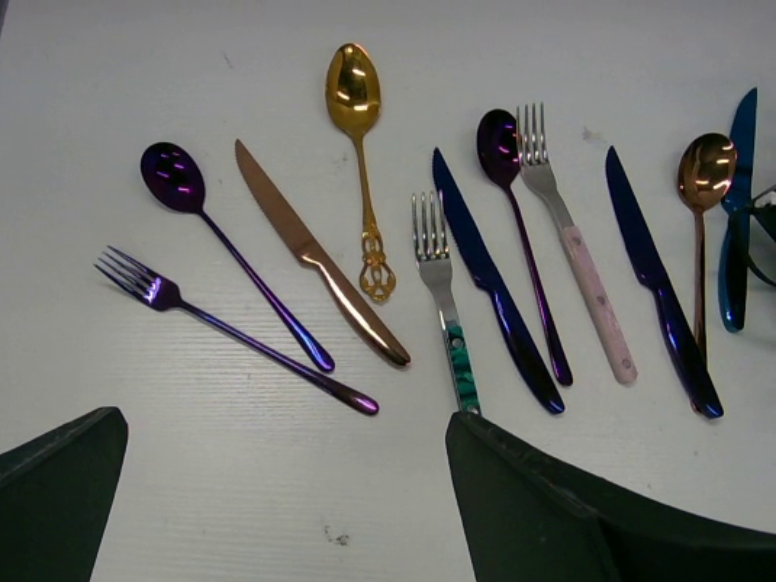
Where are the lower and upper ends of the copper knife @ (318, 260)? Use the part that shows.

(402, 368) and (229, 147)

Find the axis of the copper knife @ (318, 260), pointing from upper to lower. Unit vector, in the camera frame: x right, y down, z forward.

[0.61, 0.75, -0.27]

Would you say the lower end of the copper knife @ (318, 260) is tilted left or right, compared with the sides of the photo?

Right

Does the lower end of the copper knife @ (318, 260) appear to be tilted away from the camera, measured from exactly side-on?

No

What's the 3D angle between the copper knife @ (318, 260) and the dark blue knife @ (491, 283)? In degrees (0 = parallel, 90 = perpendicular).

16°

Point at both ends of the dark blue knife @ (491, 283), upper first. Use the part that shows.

(428, 153) and (554, 415)

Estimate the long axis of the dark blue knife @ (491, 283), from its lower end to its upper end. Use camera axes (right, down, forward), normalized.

[-0.37, -0.86, 0.35]

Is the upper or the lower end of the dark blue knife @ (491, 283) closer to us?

Lower

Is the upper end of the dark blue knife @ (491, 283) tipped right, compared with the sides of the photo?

No

